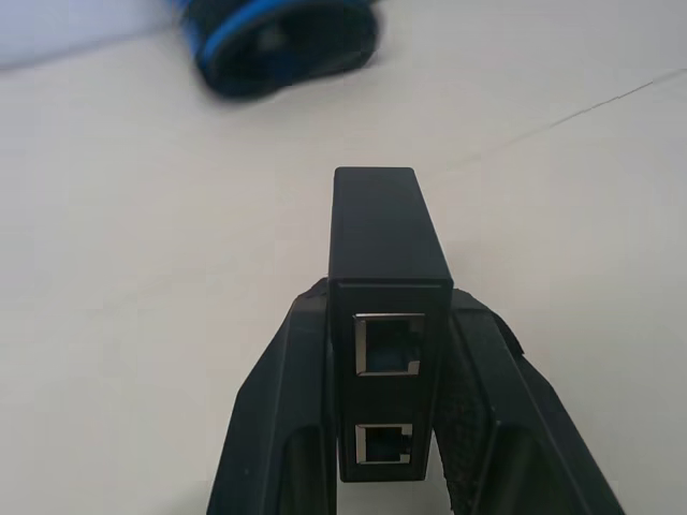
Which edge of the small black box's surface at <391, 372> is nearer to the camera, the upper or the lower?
Upper
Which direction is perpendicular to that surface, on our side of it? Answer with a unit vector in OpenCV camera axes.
x=-0.03, y=0.44, z=-0.90
